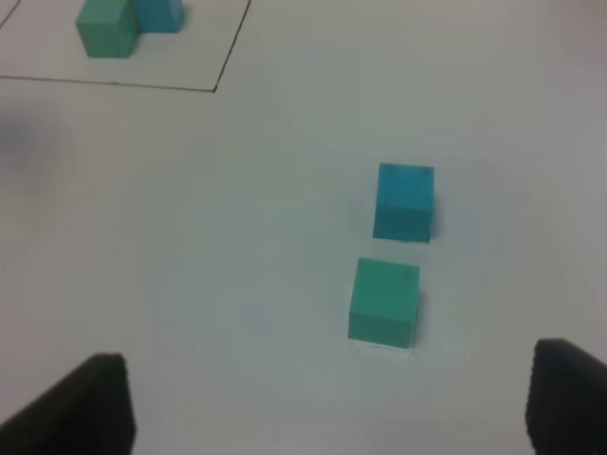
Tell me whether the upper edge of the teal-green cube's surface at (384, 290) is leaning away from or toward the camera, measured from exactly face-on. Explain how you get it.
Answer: Normal (right, down, forward): (-0.03, -0.59, -0.81)
Result: away from the camera
